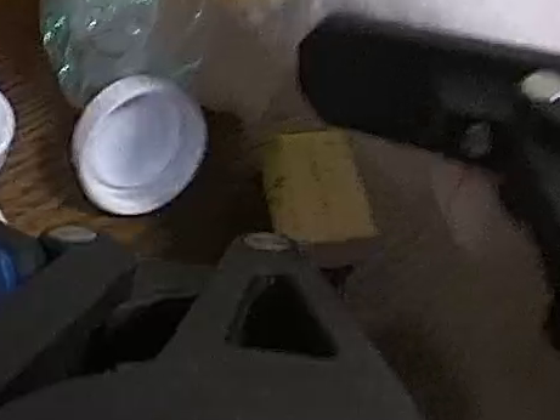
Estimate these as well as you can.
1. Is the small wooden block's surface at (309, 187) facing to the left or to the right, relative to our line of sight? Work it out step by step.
Normal (right, down, forward): (0.39, -0.58, -0.72)
Result: right
